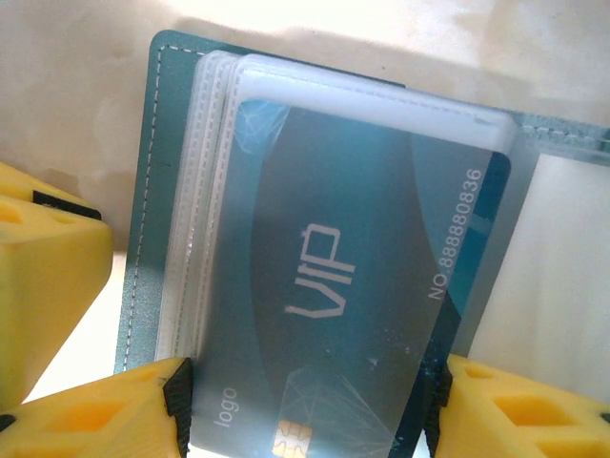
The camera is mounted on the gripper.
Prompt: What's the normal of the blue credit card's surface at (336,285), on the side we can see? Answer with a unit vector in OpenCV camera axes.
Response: x=-0.10, y=0.22, z=-0.97

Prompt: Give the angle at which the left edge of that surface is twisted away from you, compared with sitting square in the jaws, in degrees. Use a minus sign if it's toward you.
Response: 6

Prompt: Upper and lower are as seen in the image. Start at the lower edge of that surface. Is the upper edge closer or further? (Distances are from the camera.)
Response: closer

